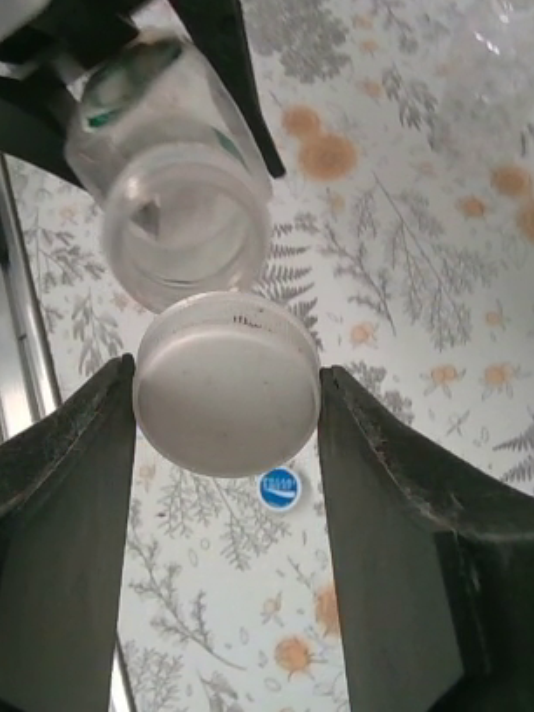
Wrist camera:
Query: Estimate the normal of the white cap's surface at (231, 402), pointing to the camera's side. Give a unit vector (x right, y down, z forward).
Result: (0.05, 0.52, -0.85)
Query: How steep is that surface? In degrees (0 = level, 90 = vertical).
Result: 51°
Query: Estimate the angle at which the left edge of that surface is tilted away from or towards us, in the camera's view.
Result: 0°
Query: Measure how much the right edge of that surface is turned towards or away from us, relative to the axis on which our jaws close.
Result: 1° away from us
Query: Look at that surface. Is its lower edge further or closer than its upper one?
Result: further
